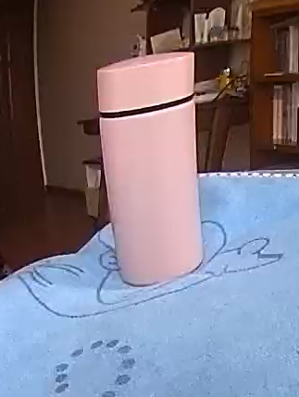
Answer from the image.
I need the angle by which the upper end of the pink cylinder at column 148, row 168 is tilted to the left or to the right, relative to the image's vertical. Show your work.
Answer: Ends: upper column 143, row 56; lower column 161, row 281
Result: Left by 5 deg
